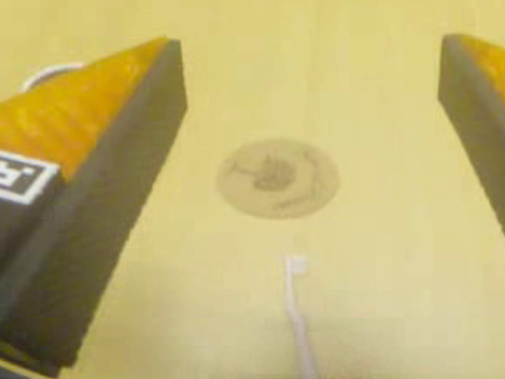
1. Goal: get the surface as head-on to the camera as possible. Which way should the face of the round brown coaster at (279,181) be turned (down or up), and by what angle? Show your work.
Normal (right, down, forward): x=-0.11, y=-0.45, z=-0.88
Result: Turn it down by 28°.
